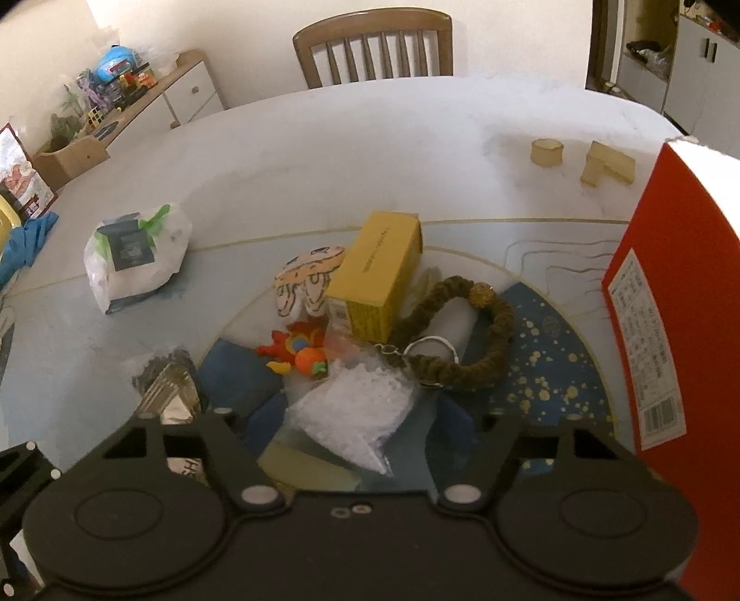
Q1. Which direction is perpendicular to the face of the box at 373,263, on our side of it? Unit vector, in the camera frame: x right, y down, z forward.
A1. x=-0.10, y=-0.64, z=-0.76

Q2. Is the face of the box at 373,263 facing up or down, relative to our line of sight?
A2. Up.

